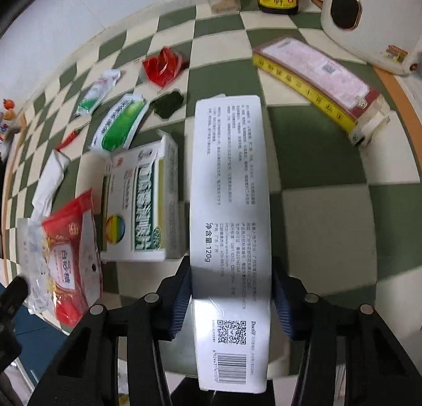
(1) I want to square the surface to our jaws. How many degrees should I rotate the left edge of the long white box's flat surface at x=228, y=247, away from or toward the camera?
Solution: Turn it toward the camera by 9 degrees.
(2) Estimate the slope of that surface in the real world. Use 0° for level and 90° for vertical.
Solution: 2 degrees.
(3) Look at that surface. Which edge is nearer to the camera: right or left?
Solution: Right.
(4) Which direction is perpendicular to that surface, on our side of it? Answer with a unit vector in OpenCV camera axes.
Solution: (-0.25, -0.20, -0.95)
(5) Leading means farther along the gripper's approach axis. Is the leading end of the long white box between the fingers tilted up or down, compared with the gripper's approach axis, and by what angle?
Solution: Up by 66 degrees.
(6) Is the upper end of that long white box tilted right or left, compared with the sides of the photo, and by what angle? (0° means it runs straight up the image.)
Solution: Left by 1 degree.
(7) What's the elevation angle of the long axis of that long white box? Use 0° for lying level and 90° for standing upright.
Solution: 1 degree.
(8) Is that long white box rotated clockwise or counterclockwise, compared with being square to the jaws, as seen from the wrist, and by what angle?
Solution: Counterclockwise by 1 degree.
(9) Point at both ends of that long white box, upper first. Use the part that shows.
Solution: x=229, y=95 and x=232, y=394
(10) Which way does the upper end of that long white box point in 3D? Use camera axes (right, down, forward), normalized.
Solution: (0.01, -0.98, 0.21)
